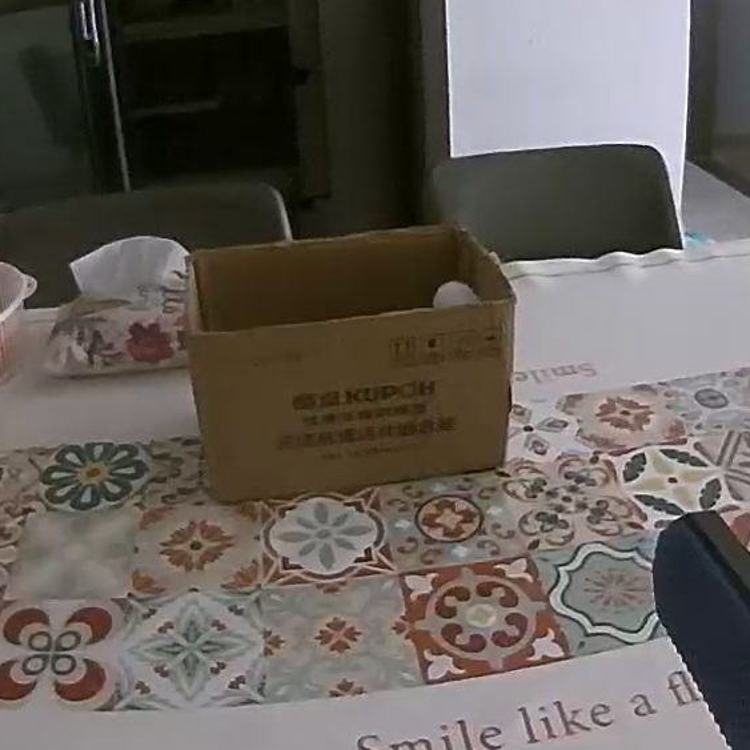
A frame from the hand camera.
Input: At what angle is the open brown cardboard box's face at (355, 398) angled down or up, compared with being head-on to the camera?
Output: Down by 33°
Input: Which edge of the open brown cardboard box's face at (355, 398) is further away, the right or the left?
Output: Right
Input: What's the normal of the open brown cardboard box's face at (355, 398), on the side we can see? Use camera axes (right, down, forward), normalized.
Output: x=0.17, y=0.52, z=-0.84
